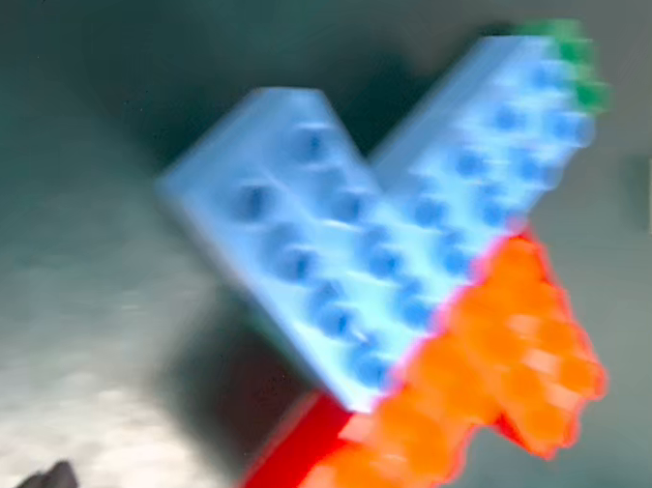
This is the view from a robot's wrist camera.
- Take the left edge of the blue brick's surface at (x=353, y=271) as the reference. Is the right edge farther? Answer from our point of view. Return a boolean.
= True
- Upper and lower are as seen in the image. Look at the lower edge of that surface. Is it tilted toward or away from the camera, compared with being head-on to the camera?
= Away from the camera
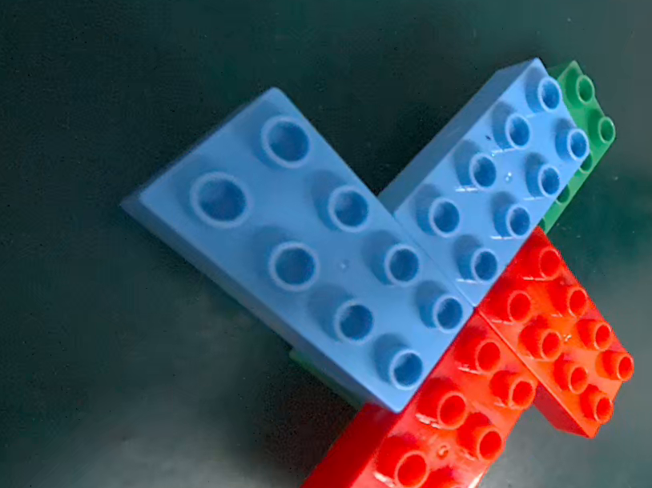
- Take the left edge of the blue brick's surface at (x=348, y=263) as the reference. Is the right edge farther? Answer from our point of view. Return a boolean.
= True
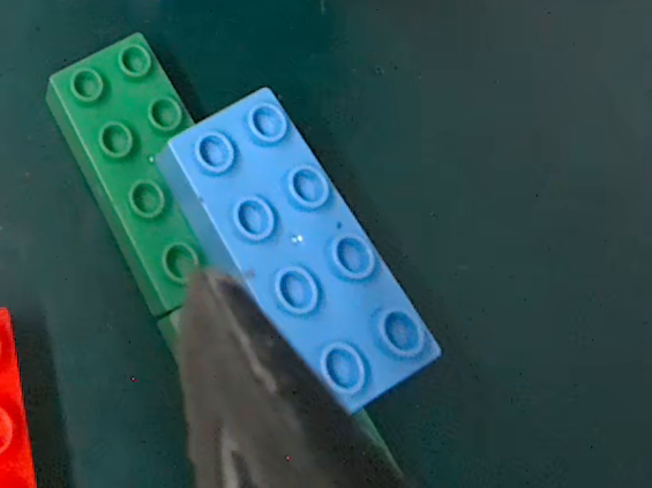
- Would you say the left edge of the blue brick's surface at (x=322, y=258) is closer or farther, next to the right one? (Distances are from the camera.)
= Closer
